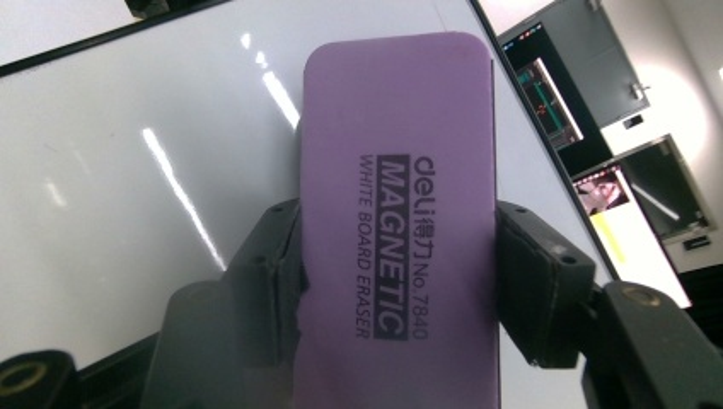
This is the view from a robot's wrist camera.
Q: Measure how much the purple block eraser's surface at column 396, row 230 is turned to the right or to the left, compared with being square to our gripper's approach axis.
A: 9 deg to the left
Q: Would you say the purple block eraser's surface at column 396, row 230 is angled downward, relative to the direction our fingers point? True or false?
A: false
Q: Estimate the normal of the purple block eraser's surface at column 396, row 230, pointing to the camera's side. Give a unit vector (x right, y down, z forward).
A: [-0.14, 0.00, -0.99]
